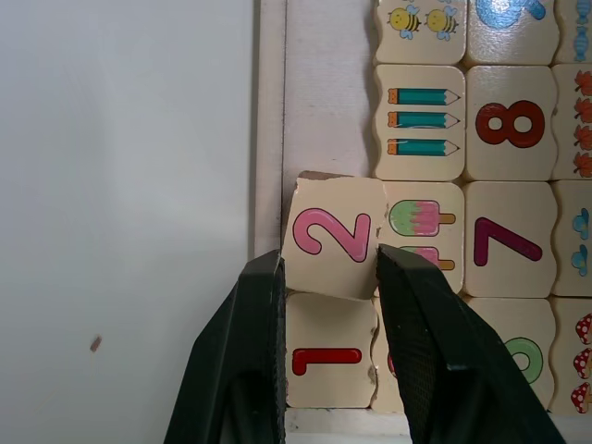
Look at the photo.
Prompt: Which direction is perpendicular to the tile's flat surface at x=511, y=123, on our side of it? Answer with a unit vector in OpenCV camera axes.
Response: (0.00, 0.01, -1.00)

